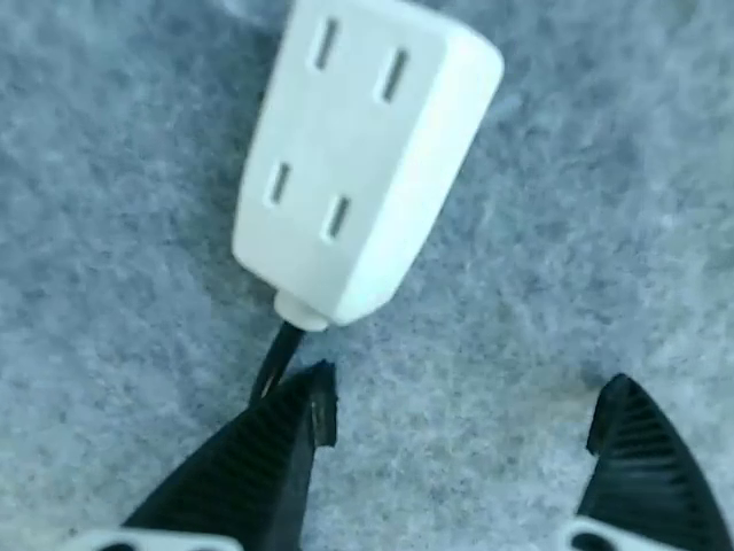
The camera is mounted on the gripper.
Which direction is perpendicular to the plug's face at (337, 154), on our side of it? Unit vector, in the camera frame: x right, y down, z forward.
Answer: [-0.39, 0.23, -0.89]
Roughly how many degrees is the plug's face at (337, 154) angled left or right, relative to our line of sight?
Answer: 26 degrees left
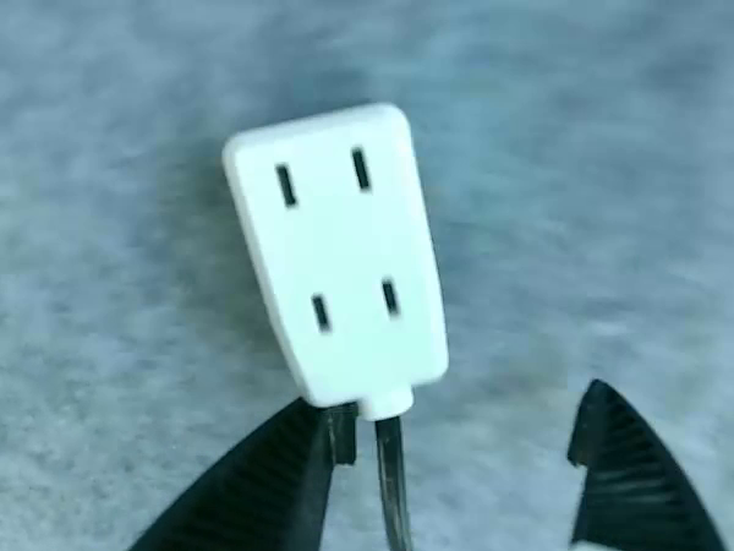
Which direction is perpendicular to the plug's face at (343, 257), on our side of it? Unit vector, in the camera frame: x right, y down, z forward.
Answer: [-0.01, 0.35, -0.94]
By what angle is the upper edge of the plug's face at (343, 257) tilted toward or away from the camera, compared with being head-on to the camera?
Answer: 19 degrees toward the camera
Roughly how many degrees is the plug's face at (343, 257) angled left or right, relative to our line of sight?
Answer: 3 degrees left
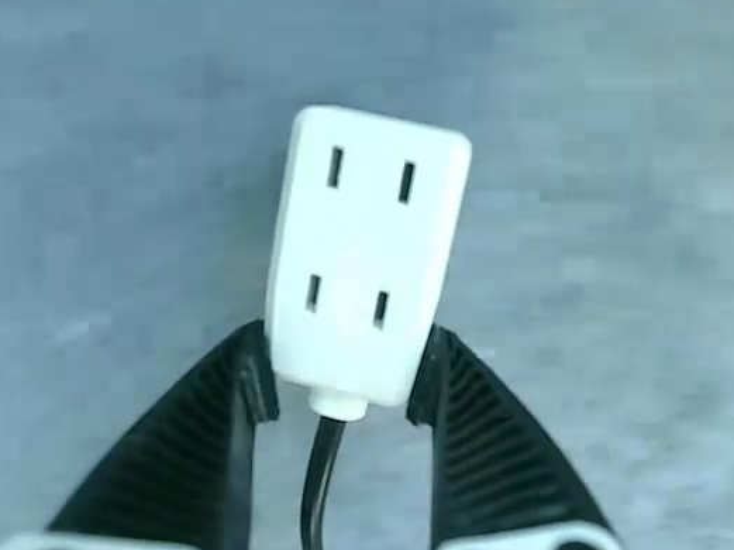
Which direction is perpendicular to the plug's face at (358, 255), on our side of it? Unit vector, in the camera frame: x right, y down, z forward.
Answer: [-0.24, 0.24, -0.94]
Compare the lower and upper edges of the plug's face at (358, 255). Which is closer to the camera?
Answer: the upper edge
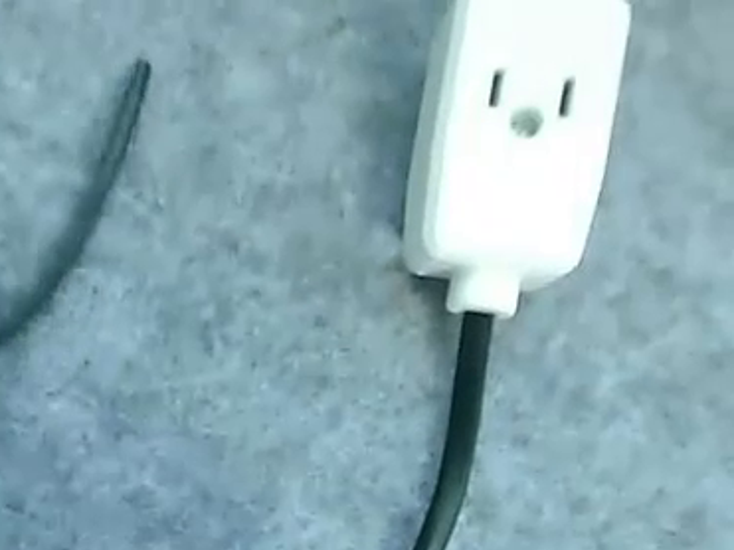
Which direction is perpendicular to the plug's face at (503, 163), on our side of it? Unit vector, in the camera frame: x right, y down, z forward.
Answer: [0.18, -0.18, -0.97]
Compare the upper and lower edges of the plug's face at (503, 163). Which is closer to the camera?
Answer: the lower edge
